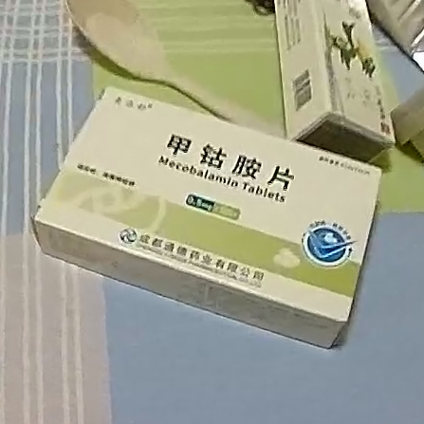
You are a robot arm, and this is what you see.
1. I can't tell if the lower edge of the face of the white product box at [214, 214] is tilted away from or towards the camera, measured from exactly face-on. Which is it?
Towards.
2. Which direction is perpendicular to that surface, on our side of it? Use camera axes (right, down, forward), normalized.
[0.06, -0.51, -0.86]
